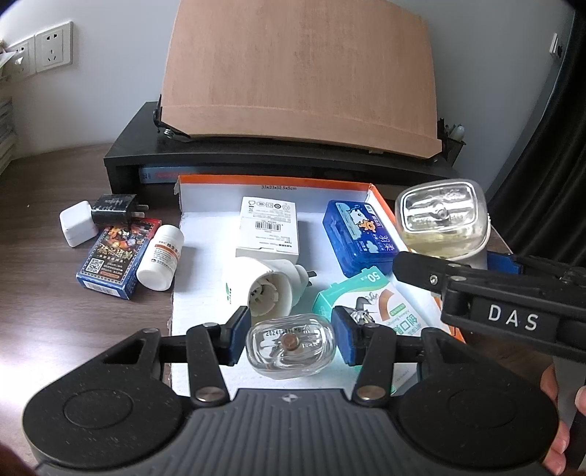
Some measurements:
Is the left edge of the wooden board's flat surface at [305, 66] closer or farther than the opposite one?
Closer.

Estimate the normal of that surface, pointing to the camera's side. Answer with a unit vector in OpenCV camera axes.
x=0.28, y=0.19, z=-0.94

